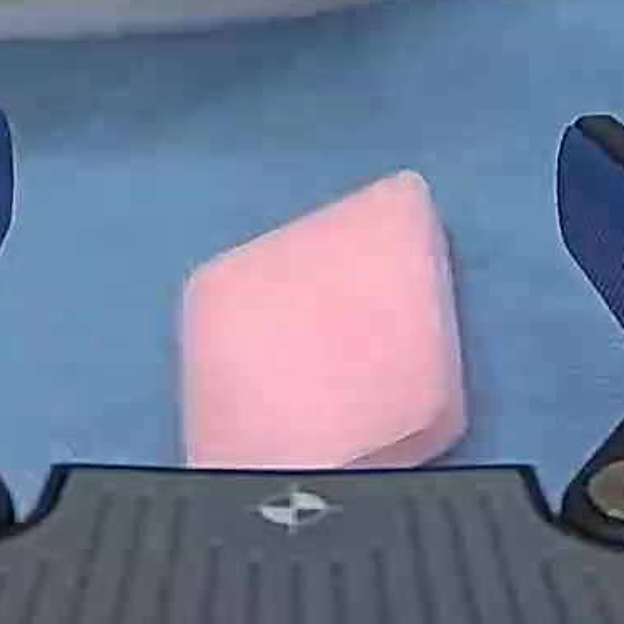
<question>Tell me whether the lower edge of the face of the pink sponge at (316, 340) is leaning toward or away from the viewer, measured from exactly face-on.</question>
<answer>toward</answer>
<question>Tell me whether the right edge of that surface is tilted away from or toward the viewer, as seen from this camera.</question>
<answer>toward</answer>
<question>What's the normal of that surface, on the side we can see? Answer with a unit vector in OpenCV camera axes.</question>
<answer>[-0.25, -0.35, -0.90]</answer>
